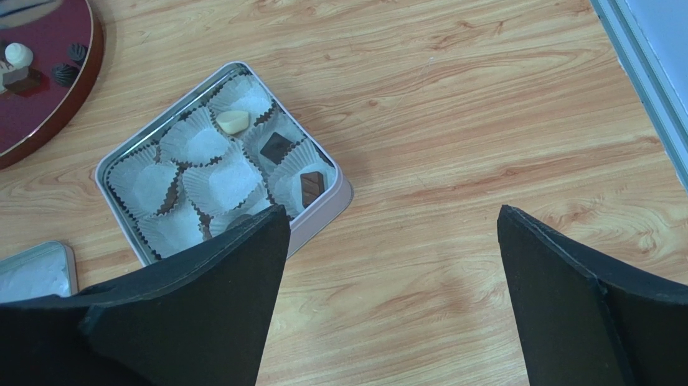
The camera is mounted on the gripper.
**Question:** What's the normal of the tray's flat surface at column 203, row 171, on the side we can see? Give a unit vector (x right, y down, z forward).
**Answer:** [-0.22, -0.31, -0.93]

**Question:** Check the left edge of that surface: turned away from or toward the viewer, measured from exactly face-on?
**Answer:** Away from the viewer

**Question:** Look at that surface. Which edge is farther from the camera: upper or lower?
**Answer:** The upper edge

